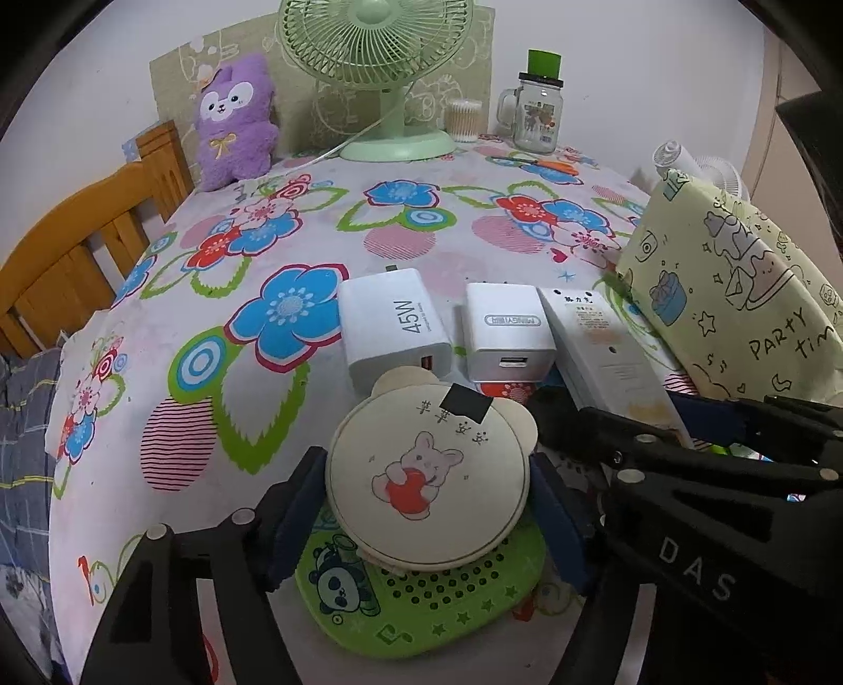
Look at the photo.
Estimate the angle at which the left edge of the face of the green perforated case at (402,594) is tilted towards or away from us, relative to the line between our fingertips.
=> Away by 1°
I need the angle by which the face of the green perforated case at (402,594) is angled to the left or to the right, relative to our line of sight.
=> Left by 4°
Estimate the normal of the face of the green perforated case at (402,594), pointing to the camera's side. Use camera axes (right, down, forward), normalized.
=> (-0.01, -0.66, -0.75)
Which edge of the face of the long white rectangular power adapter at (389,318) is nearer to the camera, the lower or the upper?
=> Lower
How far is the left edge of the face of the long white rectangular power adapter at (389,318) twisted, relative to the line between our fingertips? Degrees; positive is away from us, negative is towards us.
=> 2
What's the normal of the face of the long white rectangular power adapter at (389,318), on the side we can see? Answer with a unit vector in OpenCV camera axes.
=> (-0.03, -0.65, -0.76)
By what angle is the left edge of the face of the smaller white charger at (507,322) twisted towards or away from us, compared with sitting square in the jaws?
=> 0°
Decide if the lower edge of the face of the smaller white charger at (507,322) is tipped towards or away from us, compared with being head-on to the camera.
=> Towards
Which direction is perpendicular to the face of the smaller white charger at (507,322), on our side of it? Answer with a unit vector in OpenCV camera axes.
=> (0.00, -0.65, -0.76)
